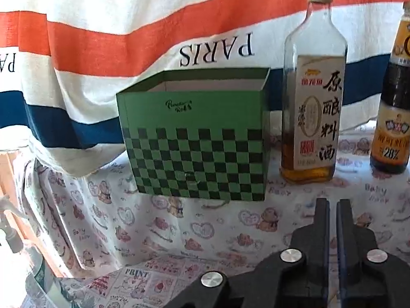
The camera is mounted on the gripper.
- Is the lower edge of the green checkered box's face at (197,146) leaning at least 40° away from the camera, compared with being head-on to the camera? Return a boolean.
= False
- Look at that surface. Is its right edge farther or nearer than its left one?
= Nearer.
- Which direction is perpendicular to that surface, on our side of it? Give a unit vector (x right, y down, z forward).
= x=-0.28, y=0.49, z=-0.83
